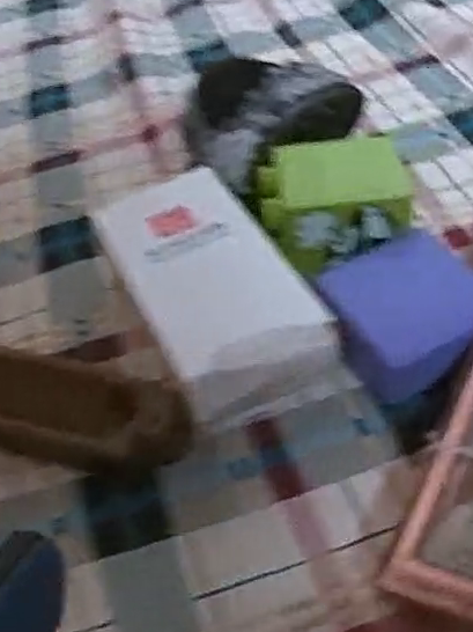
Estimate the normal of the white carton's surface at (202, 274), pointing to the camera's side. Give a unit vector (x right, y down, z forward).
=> x=-0.10, y=-0.66, z=-0.74
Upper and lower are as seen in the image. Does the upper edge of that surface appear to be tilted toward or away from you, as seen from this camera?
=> away
